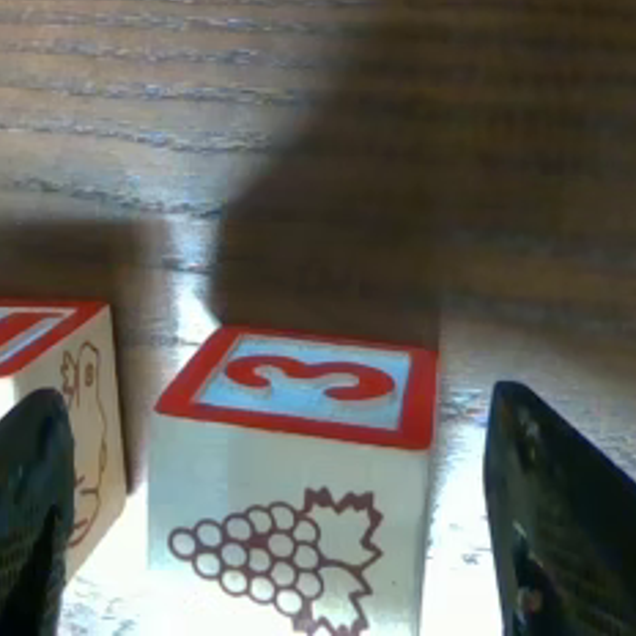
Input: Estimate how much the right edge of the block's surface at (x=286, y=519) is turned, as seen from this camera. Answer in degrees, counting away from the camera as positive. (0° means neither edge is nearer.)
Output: -13
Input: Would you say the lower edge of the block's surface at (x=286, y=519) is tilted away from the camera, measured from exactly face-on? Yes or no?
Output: Yes
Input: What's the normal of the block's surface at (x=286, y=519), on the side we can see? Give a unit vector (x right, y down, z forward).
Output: (-0.17, 0.24, -0.95)
